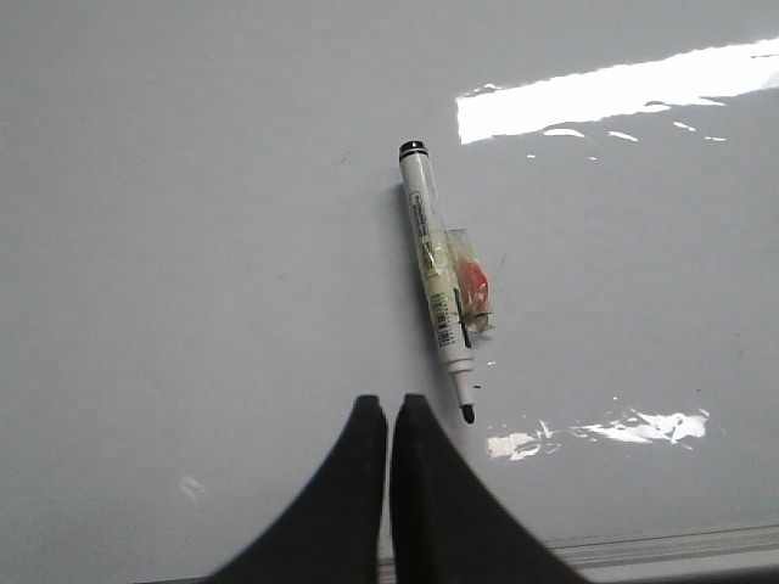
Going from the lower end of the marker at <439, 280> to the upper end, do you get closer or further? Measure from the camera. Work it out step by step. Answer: Ends: upper <408, 141>; lower <471, 423>
Axis, lower to upper (right, down, forward): x=-0.19, y=-0.95, z=0.24
Result: further
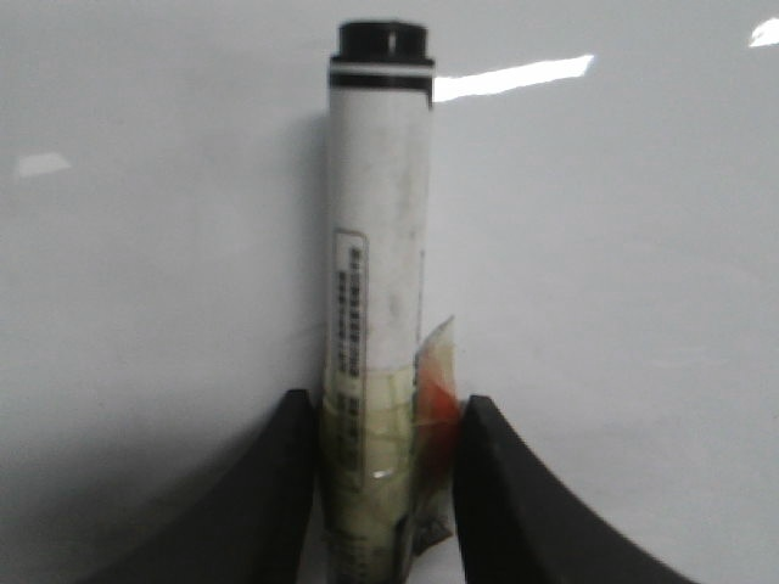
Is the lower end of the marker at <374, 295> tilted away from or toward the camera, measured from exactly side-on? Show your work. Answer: Ends: lower <358, 583>; upper <389, 21>
Axis, upper to lower (right, down, forward): x=-0.06, y=0.93, z=0.35
Result: away from the camera
